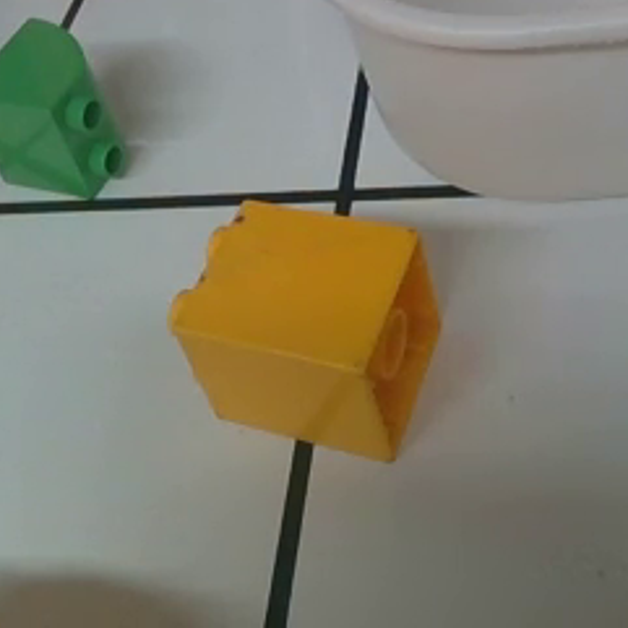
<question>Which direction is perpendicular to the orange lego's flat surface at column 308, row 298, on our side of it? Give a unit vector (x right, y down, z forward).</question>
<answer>[-0.22, -0.54, -0.81]</answer>
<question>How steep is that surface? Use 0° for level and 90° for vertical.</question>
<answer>2 degrees.</answer>
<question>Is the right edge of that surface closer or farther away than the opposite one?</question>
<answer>Closer.</answer>
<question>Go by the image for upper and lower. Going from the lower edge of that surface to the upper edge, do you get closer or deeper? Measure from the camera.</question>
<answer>Deeper.</answer>
